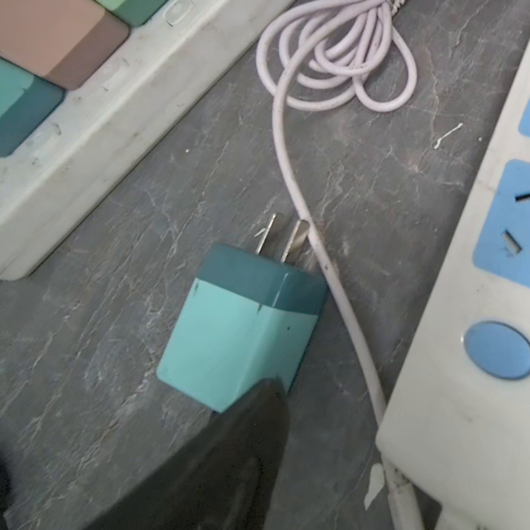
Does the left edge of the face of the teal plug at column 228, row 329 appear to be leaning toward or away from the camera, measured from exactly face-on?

Away

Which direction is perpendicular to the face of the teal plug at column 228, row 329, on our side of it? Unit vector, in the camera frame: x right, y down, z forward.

[-0.65, -0.17, -0.74]

